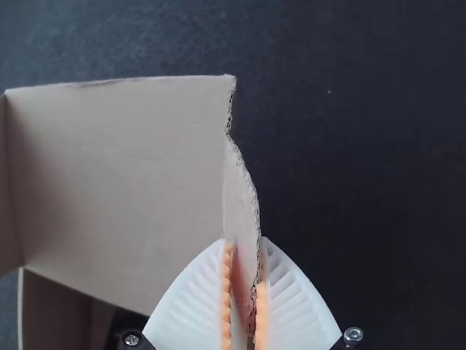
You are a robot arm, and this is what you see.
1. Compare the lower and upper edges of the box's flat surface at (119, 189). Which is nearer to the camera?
The upper edge.
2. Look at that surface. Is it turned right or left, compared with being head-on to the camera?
Left.
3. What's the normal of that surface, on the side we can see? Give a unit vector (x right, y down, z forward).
(-0.33, 0.13, -0.94)
